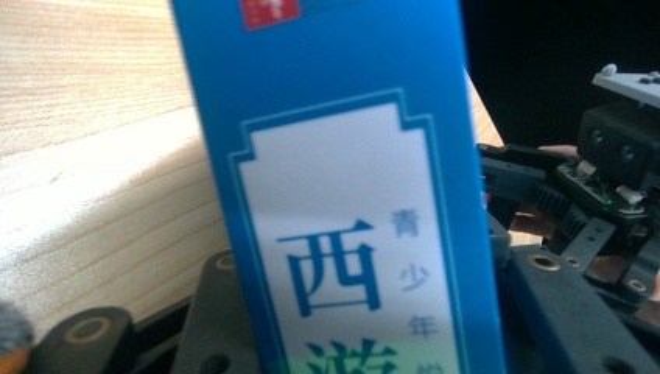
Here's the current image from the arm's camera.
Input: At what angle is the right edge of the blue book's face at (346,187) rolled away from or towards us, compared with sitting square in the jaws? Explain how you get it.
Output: Normal (right, down, forward): [-0.08, 0.23, -0.97]
Line between the fingertips: [1.00, 0.00, 0.00]
Result: Towards by 5 degrees
